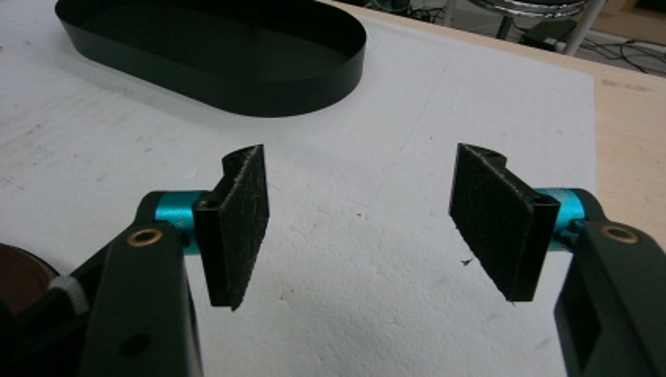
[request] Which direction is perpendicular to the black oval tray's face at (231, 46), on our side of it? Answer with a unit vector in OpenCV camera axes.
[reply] x=0.03, y=-0.66, z=-0.75
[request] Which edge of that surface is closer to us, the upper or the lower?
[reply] lower
